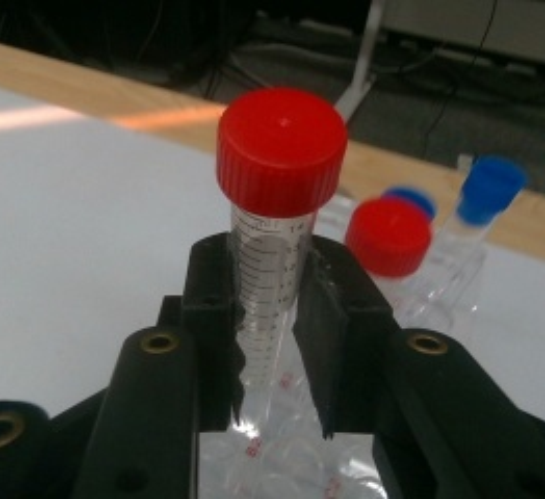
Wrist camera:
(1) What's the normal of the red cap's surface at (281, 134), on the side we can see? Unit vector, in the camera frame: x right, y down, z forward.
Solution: (0.14, -0.52, -0.84)
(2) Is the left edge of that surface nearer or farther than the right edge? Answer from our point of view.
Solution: Nearer
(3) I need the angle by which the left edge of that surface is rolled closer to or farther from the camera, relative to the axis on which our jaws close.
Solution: 2 degrees closer
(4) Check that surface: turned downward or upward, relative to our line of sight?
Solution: Up
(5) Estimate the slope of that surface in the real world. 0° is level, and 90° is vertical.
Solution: 11 degrees
